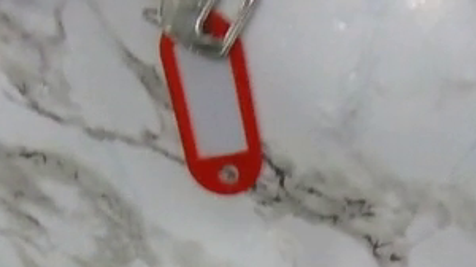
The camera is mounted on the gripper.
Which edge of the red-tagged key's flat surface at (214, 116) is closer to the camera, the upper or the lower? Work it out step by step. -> Normal (right, down, forward): (0.01, 0.20, -0.98)
Result: the upper edge
